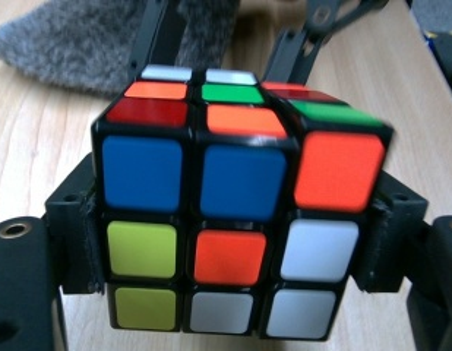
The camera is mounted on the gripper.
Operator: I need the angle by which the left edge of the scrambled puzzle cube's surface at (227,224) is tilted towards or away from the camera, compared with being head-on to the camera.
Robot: Towards by 6 degrees
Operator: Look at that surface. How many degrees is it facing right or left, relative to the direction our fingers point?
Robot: 0 degrees
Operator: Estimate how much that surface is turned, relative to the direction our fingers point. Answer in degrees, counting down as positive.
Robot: 2
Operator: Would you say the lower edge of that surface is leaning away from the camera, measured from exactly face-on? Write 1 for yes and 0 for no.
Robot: 1
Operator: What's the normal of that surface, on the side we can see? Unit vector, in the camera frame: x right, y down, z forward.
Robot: (0.08, 0.36, -0.93)
